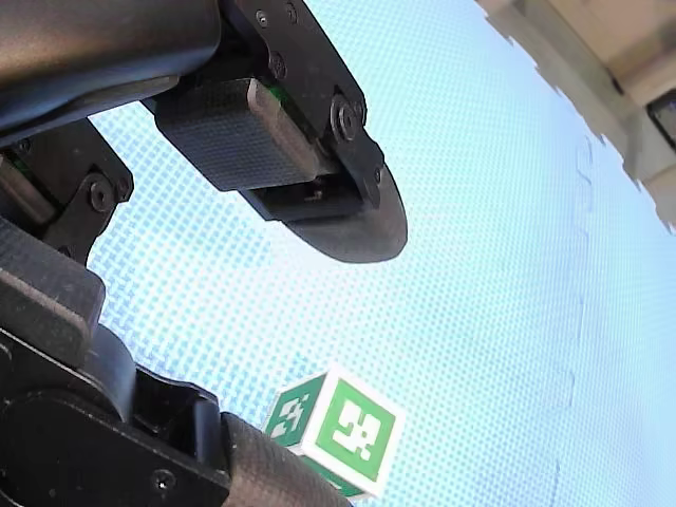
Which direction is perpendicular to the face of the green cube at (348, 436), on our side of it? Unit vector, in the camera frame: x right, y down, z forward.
(0.61, -0.37, -0.70)
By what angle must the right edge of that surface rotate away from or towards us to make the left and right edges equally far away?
turn it 39 degrees towards us
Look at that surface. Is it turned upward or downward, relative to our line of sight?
up
